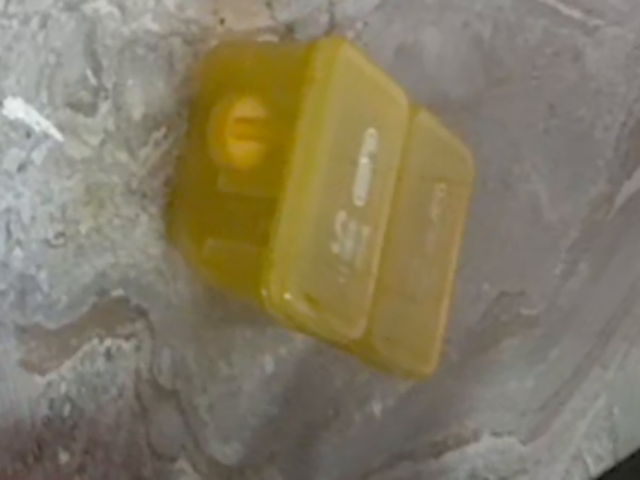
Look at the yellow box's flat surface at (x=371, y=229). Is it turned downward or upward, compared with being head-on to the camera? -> down
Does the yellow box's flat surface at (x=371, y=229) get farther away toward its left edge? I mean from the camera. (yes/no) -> no
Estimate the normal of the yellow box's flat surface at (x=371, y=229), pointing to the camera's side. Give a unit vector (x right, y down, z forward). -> x=0.87, y=0.13, z=-0.48
